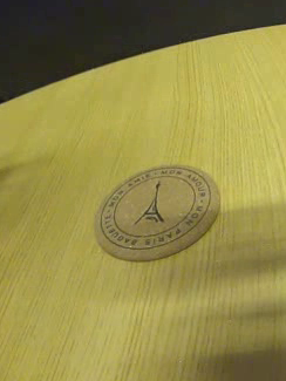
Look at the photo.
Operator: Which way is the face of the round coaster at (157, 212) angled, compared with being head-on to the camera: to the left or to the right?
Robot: to the left
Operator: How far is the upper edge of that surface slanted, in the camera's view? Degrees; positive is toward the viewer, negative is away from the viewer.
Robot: -44
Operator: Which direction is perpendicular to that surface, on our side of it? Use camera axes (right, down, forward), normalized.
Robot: x=-0.39, y=-0.69, z=-0.61
